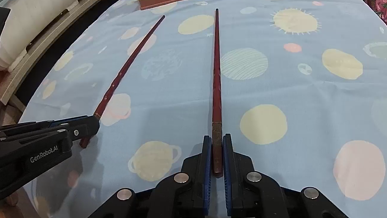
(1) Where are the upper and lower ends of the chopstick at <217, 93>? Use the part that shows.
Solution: <216, 8> and <217, 177>
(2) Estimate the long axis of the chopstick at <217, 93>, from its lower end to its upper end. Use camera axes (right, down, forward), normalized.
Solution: (0.08, -0.81, 0.59)
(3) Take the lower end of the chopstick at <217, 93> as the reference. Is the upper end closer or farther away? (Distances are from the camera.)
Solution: Farther away.
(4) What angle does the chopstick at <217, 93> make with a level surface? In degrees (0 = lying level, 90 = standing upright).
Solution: 1 degree.
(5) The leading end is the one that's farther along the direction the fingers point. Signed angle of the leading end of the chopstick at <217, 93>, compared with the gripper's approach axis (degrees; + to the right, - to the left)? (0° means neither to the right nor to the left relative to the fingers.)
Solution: 0
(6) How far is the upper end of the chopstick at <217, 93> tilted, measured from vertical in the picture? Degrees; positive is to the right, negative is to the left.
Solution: 0
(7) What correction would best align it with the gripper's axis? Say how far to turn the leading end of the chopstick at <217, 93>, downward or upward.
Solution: Turn it 35 degrees down.
